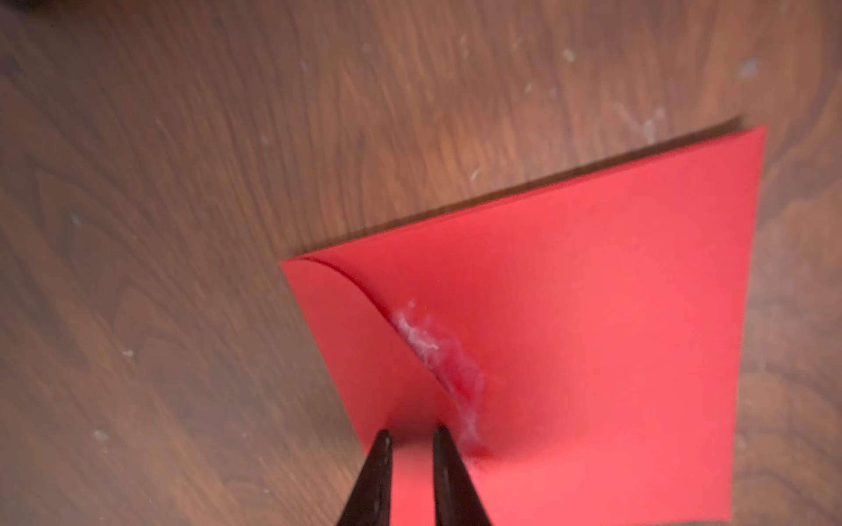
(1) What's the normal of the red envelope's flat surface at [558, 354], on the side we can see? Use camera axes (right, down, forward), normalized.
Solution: (-0.07, 0.33, -0.94)
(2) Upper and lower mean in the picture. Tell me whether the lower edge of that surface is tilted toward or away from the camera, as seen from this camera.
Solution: away from the camera
